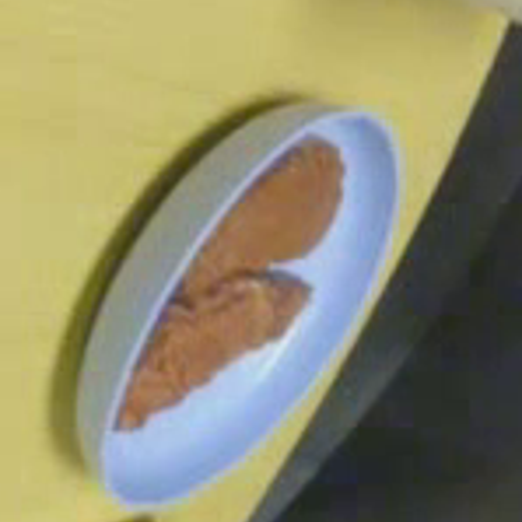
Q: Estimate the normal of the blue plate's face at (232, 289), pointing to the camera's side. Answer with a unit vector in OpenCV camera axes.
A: [0.80, 0.46, -0.39]
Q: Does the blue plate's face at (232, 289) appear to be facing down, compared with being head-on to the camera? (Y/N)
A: Y
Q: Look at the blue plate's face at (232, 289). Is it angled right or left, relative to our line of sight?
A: Right
